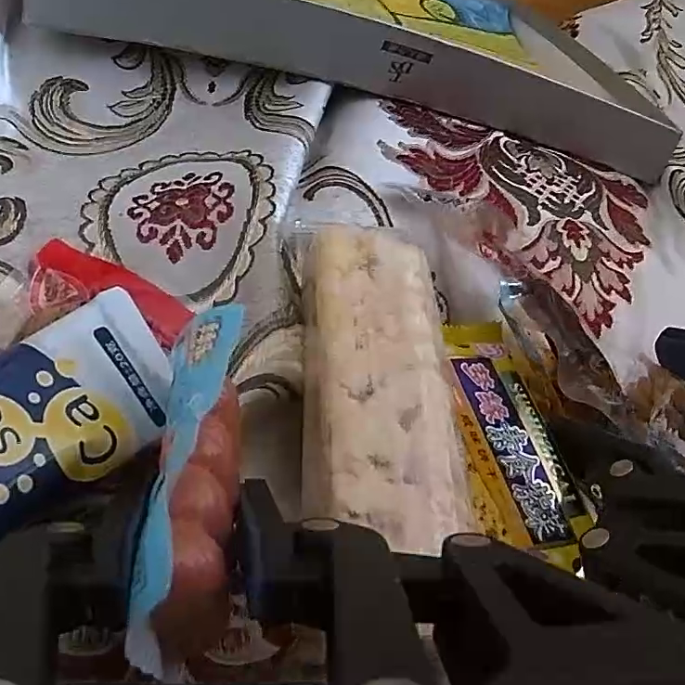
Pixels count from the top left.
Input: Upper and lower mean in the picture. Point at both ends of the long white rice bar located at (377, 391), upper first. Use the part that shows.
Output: (349, 222) and (398, 560)
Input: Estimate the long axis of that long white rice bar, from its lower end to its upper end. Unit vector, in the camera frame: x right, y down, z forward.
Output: (-0.11, -0.81, 0.58)
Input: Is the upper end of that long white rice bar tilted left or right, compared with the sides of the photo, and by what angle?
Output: Left by 8 deg.
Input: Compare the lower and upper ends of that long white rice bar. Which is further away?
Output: The upper end.
